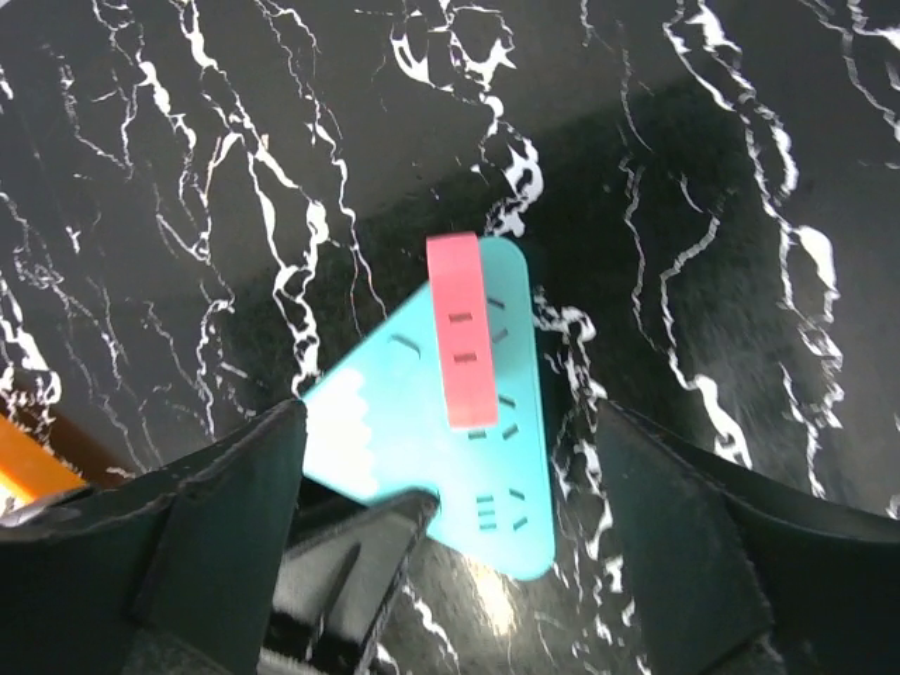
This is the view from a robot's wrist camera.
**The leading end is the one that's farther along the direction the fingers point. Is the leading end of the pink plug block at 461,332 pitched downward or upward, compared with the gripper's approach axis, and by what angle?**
Upward by 48°.

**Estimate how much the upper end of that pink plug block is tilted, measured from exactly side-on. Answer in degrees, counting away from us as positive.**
-7

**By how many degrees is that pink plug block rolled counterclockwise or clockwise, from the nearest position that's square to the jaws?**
Counterclockwise by 7°.

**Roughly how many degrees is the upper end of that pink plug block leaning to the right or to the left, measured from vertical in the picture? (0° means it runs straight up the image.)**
To the left by 6°.

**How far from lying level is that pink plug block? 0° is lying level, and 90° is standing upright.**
1°.

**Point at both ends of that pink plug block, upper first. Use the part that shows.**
451,234 and 471,429

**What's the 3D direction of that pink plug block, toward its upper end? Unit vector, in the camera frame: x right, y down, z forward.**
x=-0.10, y=-0.99, z=-0.12

